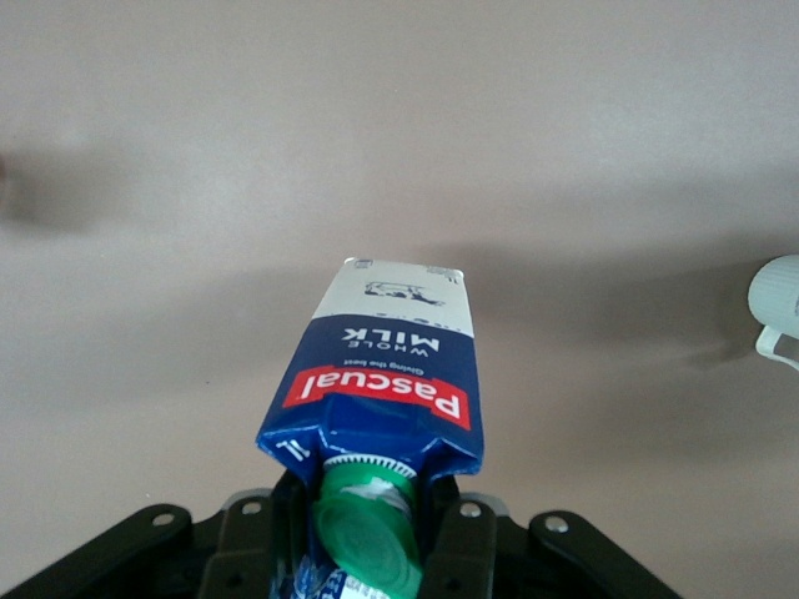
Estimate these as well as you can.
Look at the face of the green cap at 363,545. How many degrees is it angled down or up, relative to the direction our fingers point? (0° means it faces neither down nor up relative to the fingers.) 7° down
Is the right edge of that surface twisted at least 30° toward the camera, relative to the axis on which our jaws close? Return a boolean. false
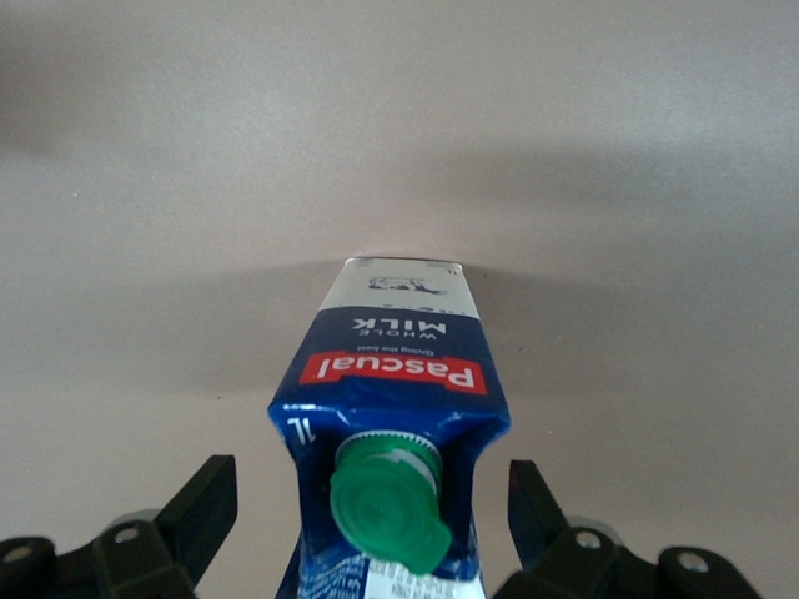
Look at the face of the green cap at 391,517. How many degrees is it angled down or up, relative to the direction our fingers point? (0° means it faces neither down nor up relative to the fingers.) 6° down
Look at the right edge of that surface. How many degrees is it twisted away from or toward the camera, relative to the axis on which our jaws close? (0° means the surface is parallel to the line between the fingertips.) 10° toward the camera
